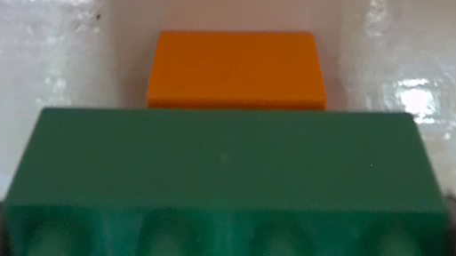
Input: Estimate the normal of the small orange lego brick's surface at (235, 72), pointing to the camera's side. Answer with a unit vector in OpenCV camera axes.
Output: x=0.03, y=-0.72, z=-0.70
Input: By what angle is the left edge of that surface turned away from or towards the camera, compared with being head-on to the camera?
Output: 3° towards.
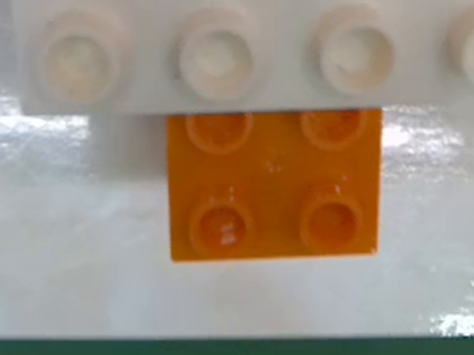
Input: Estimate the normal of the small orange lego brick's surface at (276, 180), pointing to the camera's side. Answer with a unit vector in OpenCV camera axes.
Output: x=0.02, y=0.47, z=-0.88
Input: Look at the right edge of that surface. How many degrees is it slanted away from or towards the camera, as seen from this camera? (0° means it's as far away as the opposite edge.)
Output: 4° away.
